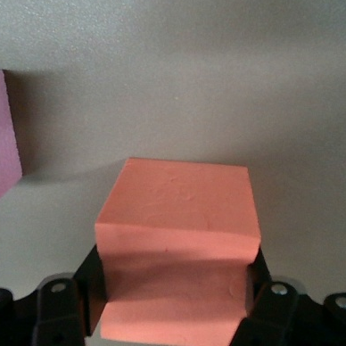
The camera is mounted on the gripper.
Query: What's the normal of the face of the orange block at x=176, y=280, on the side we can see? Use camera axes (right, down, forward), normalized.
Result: x=-0.09, y=0.47, z=-0.88
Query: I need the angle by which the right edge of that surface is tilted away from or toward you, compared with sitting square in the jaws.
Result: 1 deg toward
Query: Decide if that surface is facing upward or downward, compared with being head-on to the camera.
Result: down
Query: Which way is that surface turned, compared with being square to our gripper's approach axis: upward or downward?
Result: down
